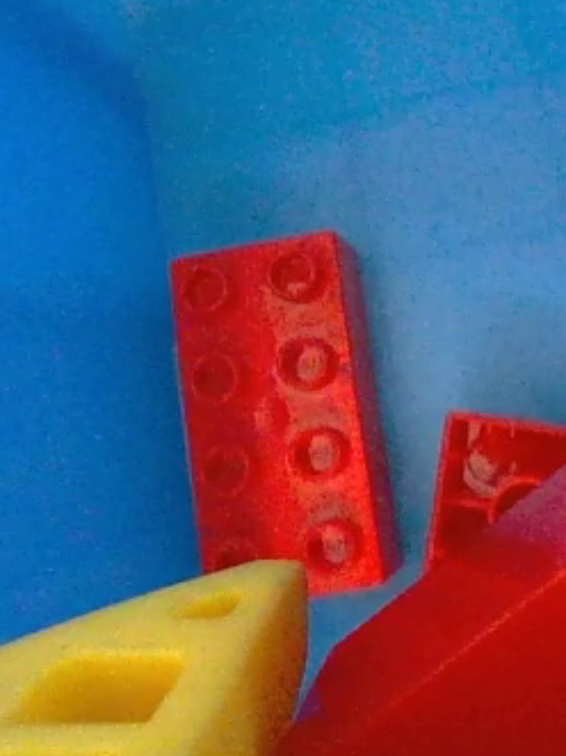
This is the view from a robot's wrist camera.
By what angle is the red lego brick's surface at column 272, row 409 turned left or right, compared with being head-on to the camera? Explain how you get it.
Normal (right, down, forward): (-0.26, -0.06, -0.96)
Result: 16° left

